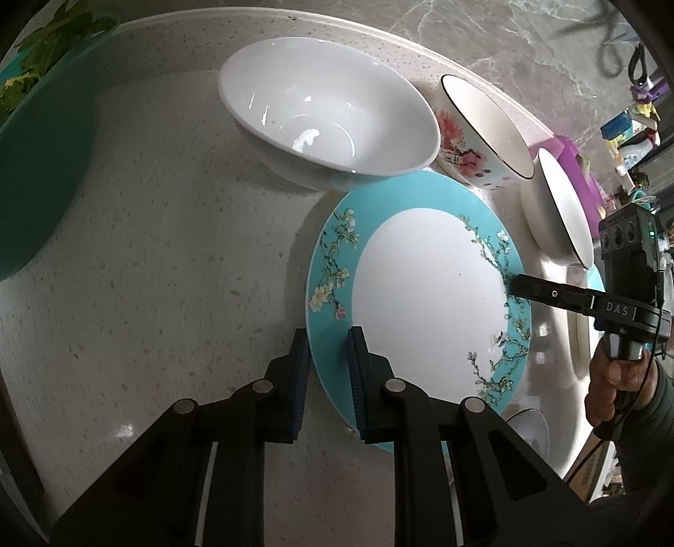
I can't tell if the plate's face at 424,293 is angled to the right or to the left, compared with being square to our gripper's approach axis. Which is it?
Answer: Right
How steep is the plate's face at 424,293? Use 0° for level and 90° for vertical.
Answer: 1 degree
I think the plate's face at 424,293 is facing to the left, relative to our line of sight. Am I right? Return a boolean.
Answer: False
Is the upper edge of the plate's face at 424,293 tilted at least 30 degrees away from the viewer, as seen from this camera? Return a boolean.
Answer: False
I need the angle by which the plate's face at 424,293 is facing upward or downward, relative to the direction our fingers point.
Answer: Up by 33 degrees
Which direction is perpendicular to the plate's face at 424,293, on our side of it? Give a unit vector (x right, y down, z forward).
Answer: (0.33, -0.28, -0.90)
